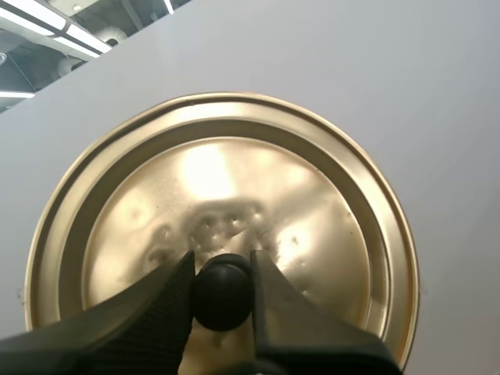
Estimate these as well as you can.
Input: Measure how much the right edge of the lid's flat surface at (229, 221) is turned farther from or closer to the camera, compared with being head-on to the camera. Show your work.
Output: Normal (right, down, forward): [-0.04, -0.06, -1.00]
Result: 6 deg closer
